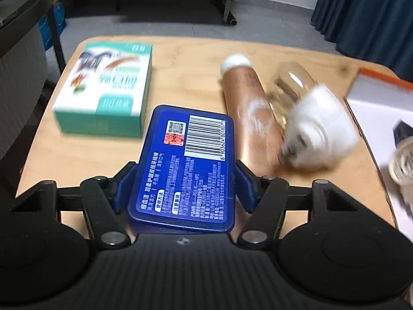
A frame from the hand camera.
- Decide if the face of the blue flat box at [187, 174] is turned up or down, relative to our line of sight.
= up
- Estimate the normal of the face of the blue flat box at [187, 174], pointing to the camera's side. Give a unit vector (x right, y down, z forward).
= [0.15, -0.59, -0.79]
